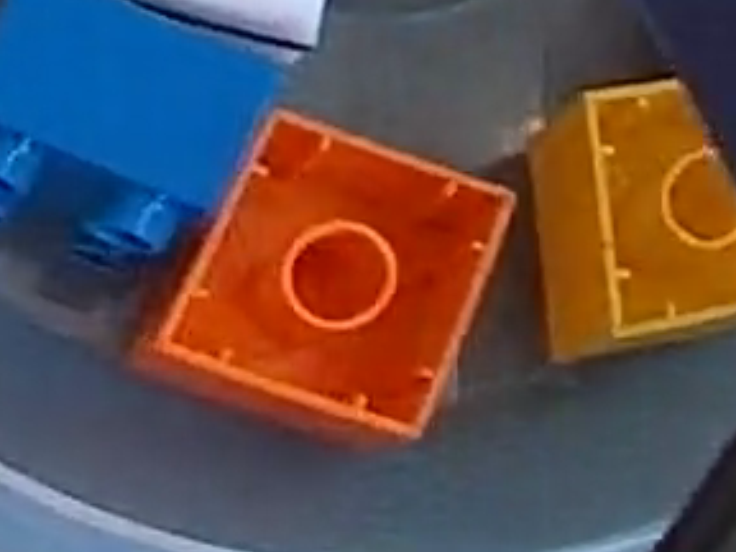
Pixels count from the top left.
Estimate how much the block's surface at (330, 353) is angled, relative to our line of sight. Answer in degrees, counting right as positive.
14
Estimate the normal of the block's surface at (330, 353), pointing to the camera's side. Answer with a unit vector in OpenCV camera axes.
x=0.26, y=-0.18, z=-0.95
